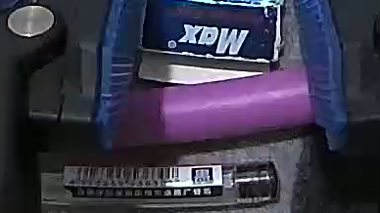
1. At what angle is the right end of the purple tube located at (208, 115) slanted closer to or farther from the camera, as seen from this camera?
closer to the camera by 6 deg
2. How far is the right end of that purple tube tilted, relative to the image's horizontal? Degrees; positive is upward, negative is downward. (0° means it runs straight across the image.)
7
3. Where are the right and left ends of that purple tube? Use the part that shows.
(312, 97) and (103, 125)
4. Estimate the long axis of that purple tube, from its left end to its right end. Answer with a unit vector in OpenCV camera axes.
[0.98, -0.13, -0.12]
